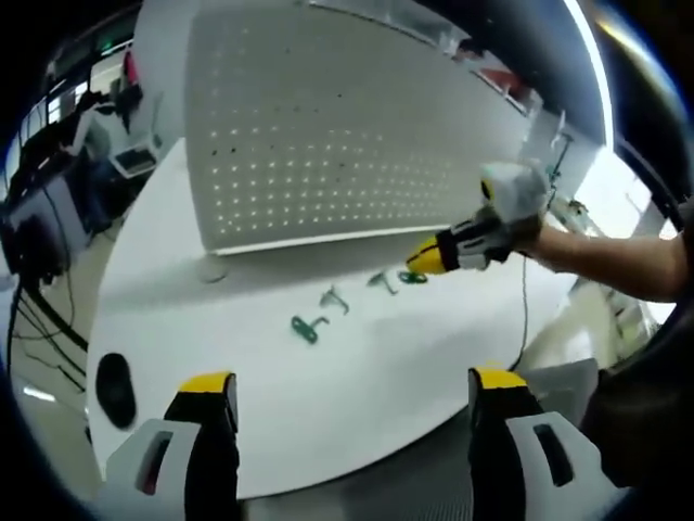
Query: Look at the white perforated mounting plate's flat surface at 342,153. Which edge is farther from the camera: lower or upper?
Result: lower
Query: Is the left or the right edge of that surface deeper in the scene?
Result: right
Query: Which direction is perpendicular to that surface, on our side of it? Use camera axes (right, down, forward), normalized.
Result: [0.39, 0.71, -0.59]
